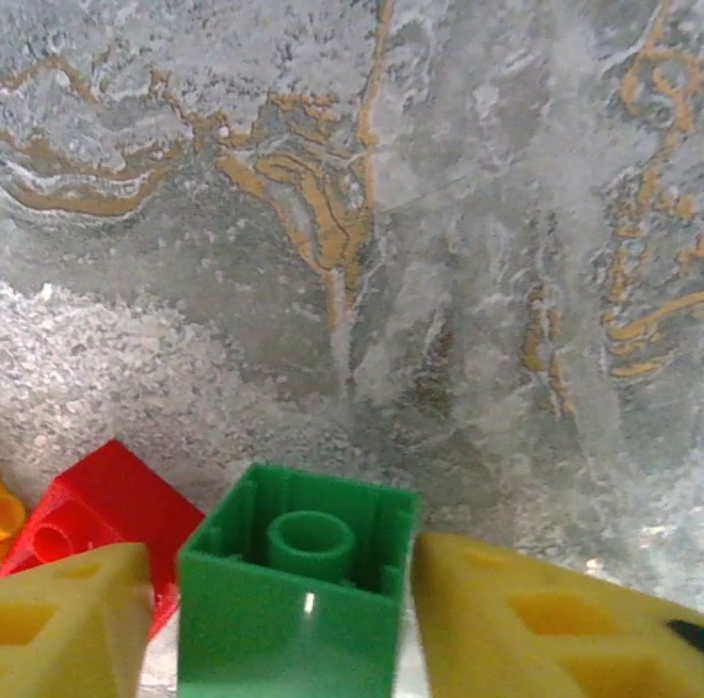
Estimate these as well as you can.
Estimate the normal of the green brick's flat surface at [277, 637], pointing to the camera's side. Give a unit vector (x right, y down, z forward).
x=-0.11, y=0.25, z=-0.96
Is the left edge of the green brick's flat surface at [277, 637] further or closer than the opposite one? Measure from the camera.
further
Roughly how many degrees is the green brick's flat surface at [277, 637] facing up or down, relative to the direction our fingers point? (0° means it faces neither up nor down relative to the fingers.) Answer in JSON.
{"direction": "up", "degrees": 11}
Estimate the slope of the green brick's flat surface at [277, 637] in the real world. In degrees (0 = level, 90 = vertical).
3°
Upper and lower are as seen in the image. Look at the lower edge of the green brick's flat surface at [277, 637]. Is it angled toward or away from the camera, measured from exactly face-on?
away
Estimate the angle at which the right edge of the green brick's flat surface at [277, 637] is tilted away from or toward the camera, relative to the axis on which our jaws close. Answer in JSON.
{"direction": "toward", "degrees": 14}
